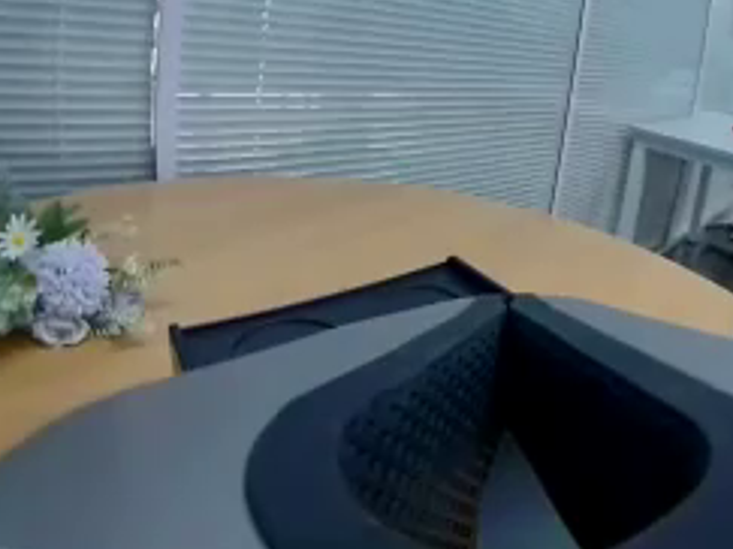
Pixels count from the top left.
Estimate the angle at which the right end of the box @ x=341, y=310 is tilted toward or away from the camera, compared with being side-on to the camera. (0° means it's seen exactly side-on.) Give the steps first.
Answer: Ends: right x=496, y=263; left x=172, y=349
Axis, left to right (right, down, forward): [0.88, -0.21, 0.43]
Result: Away by 24°.
